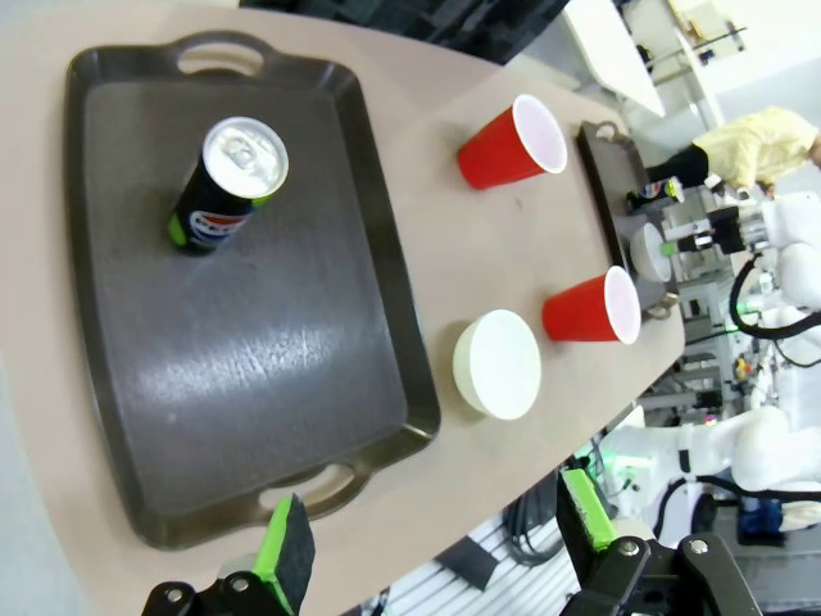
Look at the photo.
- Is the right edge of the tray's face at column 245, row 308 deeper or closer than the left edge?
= Deeper
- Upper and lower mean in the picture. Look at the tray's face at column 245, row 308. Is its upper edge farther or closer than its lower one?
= Farther
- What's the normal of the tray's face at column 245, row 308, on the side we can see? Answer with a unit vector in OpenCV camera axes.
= [0.63, -0.17, -0.76]
